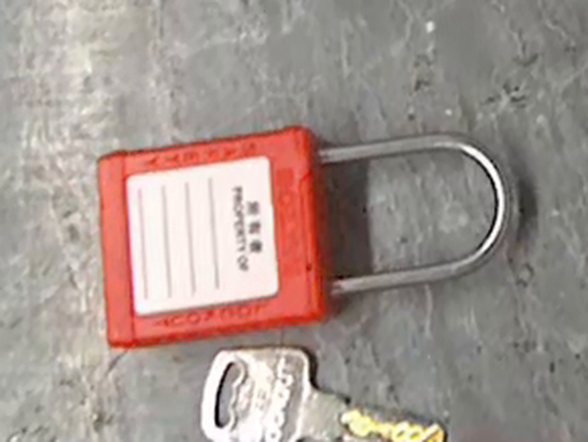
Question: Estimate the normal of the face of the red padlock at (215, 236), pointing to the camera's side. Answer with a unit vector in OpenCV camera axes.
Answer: (-0.21, -0.06, -0.98)

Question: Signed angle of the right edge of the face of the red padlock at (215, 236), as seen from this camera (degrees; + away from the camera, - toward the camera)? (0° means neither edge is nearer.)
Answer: -15

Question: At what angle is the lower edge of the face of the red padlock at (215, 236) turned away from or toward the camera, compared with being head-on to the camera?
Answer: 3° toward

